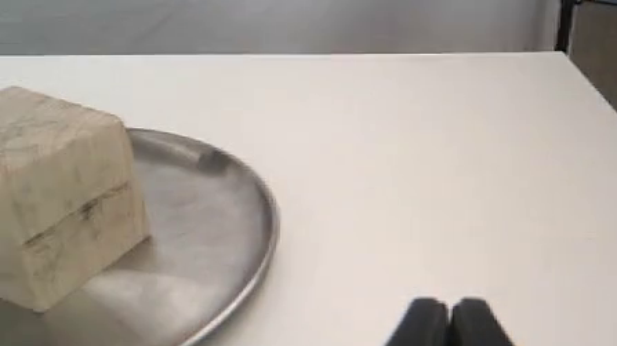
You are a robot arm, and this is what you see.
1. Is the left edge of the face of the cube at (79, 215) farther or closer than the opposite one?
Closer.
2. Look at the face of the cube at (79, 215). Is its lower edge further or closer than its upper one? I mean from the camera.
Further.
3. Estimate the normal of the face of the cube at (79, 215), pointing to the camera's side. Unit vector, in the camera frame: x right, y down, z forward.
x=0.83, y=0.25, z=-0.50
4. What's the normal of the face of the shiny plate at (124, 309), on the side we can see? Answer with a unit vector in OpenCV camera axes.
x=-0.07, y=-0.85, z=-0.53
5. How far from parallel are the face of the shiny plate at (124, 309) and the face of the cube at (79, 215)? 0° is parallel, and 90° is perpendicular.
90°.
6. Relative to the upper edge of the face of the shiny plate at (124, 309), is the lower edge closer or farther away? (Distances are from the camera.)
Closer.
